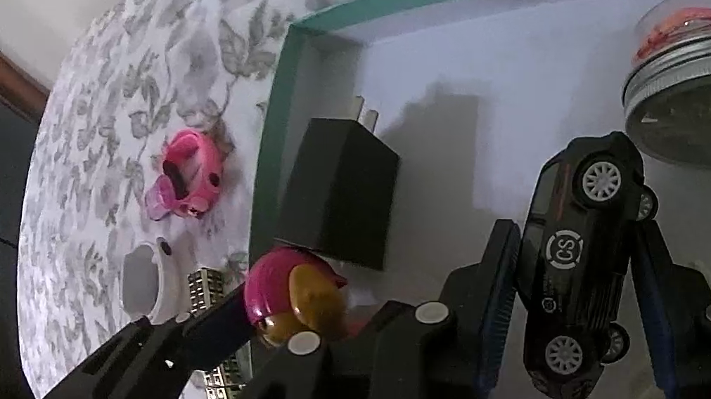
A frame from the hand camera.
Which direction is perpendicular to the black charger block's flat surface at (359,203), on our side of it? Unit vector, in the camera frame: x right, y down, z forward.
x=0.76, y=0.03, z=-0.65
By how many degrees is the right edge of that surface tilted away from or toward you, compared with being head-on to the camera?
50 degrees away from me
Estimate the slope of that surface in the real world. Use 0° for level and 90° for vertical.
86 degrees
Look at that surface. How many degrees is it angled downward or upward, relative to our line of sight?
3 degrees downward
